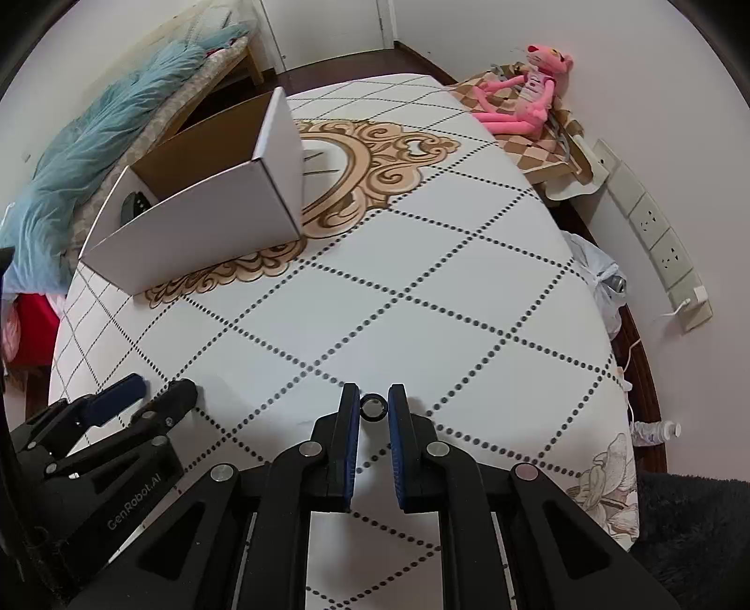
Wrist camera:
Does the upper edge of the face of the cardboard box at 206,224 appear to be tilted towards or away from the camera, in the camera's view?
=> towards
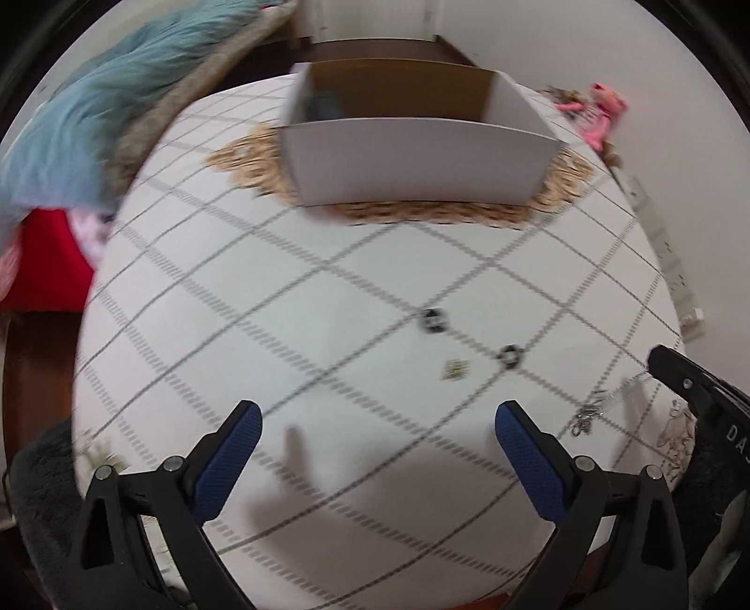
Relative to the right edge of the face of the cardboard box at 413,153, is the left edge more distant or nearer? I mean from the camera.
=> nearer
